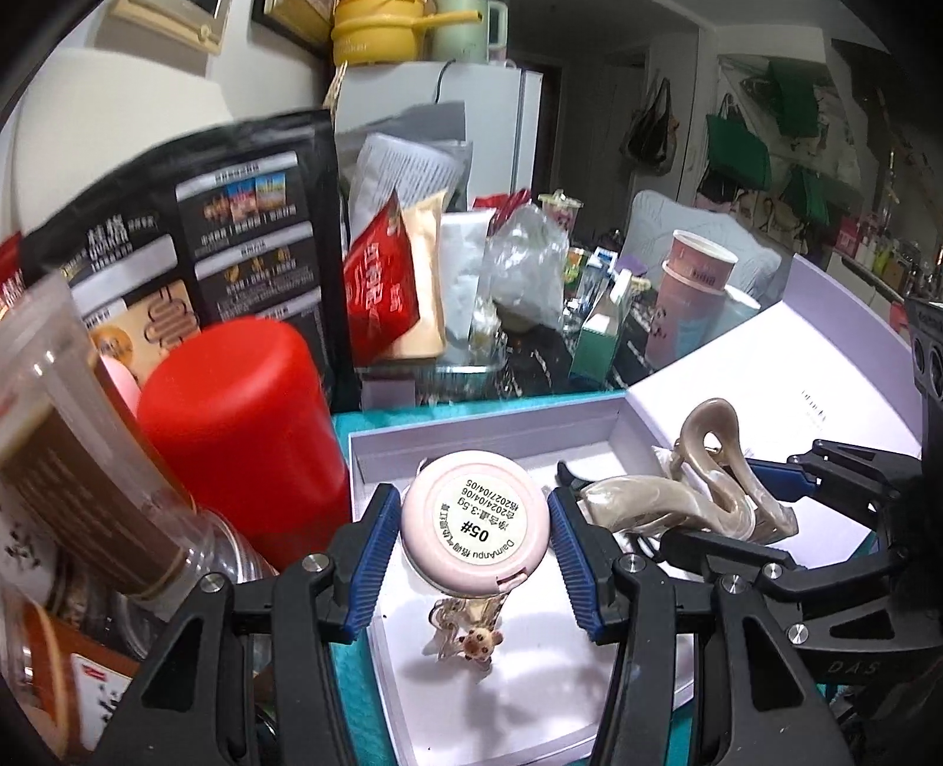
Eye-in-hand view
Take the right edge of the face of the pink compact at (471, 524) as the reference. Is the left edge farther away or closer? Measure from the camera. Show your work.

Normal (right, down, forward): [0.18, -0.61, -0.77]
Result: Closer.

